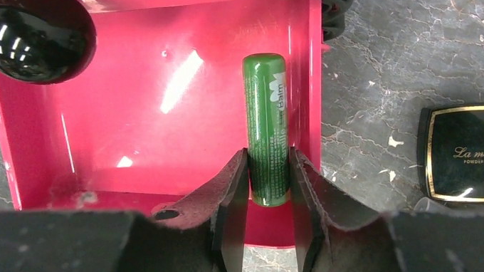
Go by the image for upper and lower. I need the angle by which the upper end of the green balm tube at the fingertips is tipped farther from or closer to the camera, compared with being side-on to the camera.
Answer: 18° closer
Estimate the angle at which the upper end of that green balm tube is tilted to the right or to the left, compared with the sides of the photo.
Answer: 2° left
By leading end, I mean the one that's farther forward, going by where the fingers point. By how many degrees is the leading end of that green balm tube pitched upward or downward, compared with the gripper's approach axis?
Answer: 55° up
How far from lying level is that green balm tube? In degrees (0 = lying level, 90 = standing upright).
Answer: 11°
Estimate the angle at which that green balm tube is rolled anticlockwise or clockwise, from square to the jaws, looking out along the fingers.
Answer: 2° anticlockwise
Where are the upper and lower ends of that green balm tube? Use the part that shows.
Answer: (264,53) and (270,206)
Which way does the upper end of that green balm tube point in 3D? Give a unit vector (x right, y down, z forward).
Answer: x=-0.06, y=-0.95, z=-0.31
